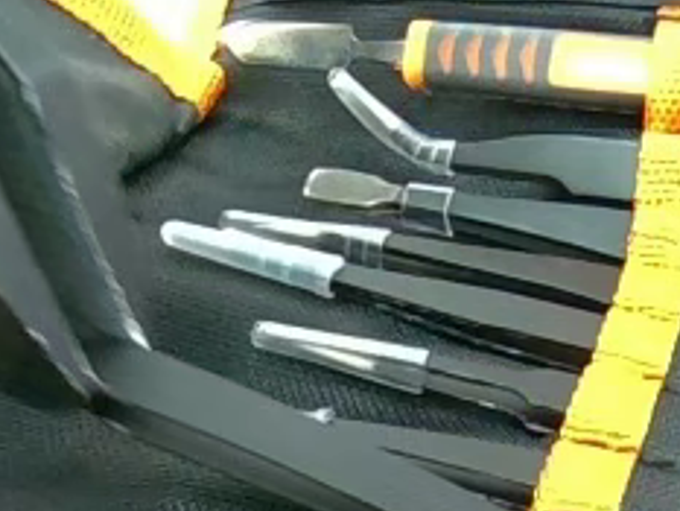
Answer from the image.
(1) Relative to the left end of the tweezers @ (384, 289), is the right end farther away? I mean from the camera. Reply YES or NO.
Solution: NO
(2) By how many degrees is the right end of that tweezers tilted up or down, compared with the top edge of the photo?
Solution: 15 degrees down.
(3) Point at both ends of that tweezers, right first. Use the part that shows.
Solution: (596, 345) and (161, 230)
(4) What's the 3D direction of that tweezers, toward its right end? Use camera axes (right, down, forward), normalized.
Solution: x=0.90, y=0.21, z=-0.39
